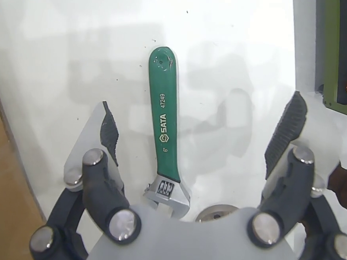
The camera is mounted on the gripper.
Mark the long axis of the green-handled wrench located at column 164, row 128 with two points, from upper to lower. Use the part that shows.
column 162, row 47 and column 166, row 220
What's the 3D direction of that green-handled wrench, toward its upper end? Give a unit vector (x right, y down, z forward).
[-0.02, -0.92, -0.39]
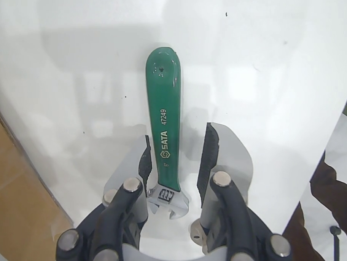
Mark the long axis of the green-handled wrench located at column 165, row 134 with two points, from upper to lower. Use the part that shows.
column 162, row 47 and column 168, row 219
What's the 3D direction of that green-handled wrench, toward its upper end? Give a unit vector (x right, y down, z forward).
[-0.01, -0.87, -0.50]
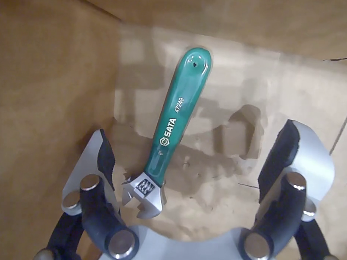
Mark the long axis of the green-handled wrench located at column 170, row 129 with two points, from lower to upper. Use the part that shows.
column 135, row 216 and column 202, row 47
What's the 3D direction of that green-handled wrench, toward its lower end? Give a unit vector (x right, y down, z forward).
[-0.34, 0.86, 0.37]
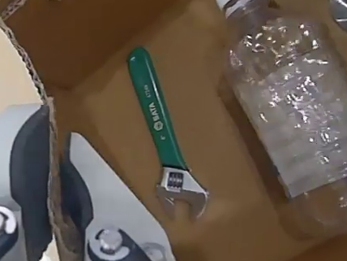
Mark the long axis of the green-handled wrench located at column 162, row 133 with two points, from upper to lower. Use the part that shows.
column 134, row 49 and column 190, row 220
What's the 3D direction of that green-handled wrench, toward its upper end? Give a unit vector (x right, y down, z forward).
[-0.31, -0.95, 0.09]
